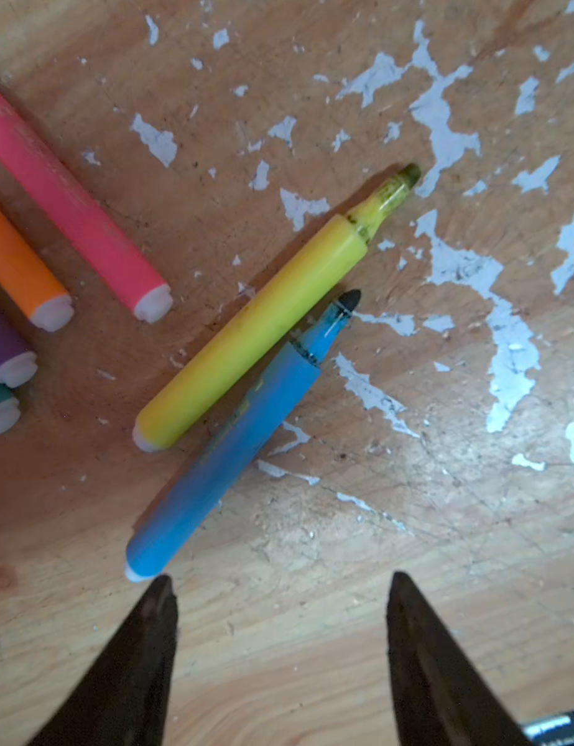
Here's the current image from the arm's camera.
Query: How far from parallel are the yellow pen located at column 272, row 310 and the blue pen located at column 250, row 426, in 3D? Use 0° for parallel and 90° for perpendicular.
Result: 9 degrees
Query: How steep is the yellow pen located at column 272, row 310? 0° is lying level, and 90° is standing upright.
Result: 1 degree
